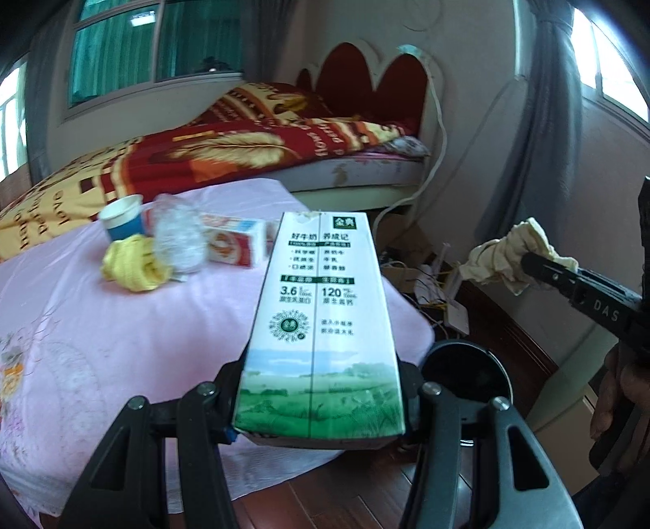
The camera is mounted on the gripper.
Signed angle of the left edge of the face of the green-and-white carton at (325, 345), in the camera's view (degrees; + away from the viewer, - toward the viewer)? -2
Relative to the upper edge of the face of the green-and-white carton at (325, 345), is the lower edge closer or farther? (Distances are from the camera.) Closer.
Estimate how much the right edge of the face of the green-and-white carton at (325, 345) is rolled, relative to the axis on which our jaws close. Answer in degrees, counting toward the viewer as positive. 1
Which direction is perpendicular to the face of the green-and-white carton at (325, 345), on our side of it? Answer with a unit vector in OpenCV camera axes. [0.02, -0.75, -0.66]
